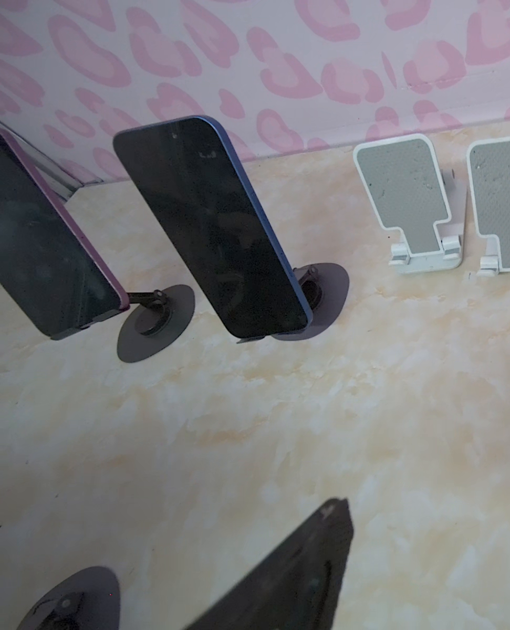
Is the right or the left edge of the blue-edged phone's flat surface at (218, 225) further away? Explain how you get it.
Normal (right, down, forward): x=-0.50, y=0.50, z=-0.71
Result: Left.
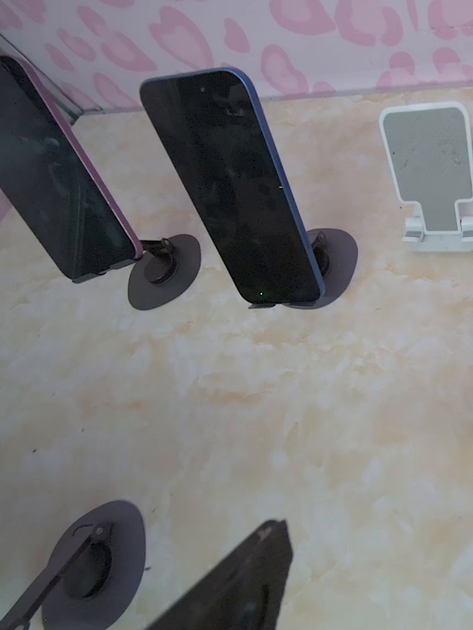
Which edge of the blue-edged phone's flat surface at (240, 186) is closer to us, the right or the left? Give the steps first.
Normal (right, down, forward): x=-0.51, y=0.58, z=-0.64
Result: Right.
